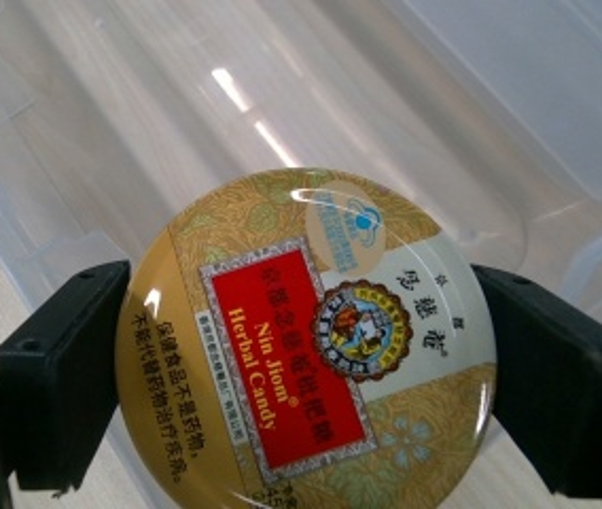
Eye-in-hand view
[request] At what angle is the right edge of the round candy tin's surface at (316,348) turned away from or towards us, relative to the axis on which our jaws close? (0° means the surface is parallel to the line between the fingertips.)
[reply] Towards us by 3°.
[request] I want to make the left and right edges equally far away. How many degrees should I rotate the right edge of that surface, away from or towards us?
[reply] Turn it towards us by 6°.
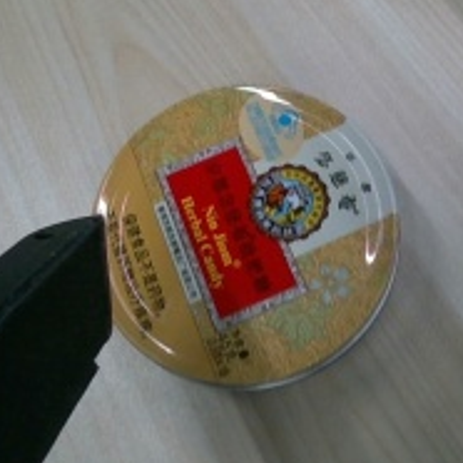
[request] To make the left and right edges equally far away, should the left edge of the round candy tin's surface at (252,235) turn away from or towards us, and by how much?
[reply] Turn it towards us by 8°.
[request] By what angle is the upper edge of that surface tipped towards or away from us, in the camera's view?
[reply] Away from us by 15°.
